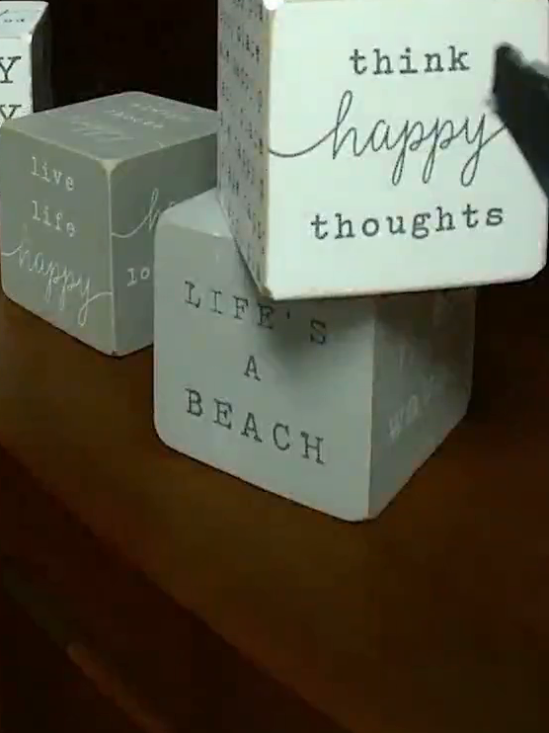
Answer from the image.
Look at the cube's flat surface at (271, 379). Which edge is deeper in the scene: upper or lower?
Lower.
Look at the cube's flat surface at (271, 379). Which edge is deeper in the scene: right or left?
Left.
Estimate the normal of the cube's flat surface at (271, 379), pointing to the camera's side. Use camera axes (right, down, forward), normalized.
[-0.56, 0.39, -0.73]
